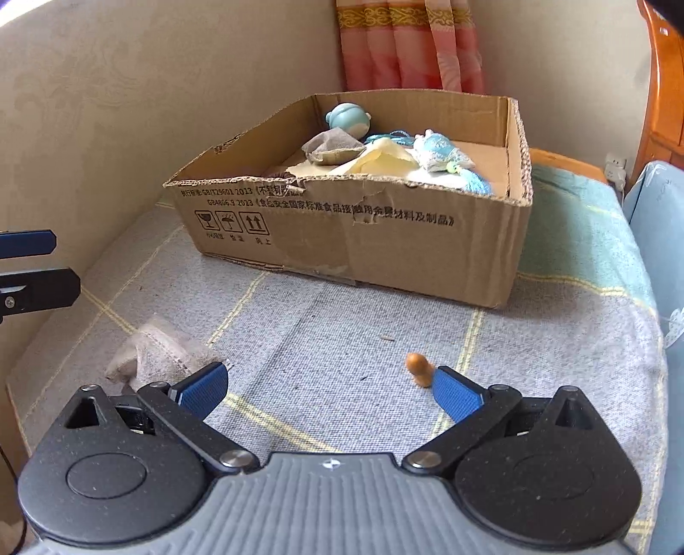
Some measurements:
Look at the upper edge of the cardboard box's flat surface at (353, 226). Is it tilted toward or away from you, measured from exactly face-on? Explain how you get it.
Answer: Normal (right, down, forward): (-0.39, 0.70, -0.60)
Result: Toward me
